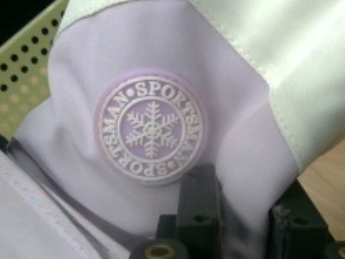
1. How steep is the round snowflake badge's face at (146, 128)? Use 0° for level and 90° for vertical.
49°
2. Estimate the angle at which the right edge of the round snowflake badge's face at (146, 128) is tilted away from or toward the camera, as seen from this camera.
toward the camera by 8°
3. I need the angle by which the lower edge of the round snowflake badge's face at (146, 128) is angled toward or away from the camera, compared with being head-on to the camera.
away from the camera by 4°
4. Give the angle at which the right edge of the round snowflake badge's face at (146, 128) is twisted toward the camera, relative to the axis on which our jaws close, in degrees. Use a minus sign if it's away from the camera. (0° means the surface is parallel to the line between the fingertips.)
0
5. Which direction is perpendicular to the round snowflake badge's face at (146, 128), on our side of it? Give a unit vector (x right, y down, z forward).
(-0.08, 0.08, -0.99)
